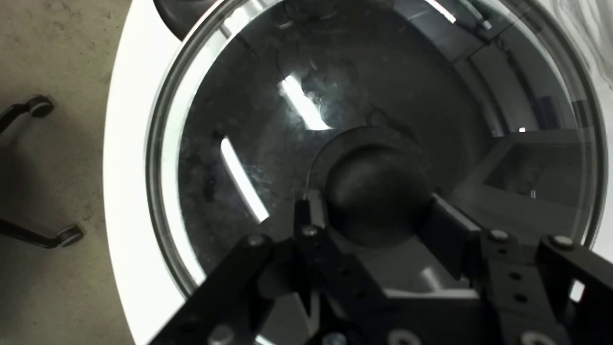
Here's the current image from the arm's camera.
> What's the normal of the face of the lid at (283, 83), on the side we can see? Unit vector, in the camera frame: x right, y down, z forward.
x=-0.03, y=0.05, z=-1.00
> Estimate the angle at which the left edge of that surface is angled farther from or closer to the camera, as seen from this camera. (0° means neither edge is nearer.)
5 deg farther
